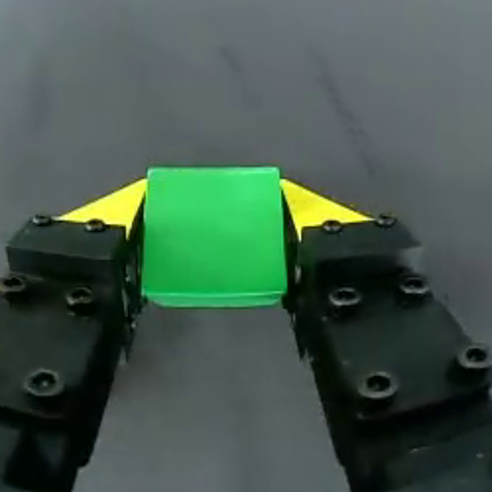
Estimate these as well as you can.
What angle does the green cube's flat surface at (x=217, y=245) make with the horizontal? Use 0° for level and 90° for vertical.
5 degrees

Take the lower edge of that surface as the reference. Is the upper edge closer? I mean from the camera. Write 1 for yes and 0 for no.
0

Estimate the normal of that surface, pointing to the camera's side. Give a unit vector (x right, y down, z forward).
x=0.01, y=-0.33, z=-0.94

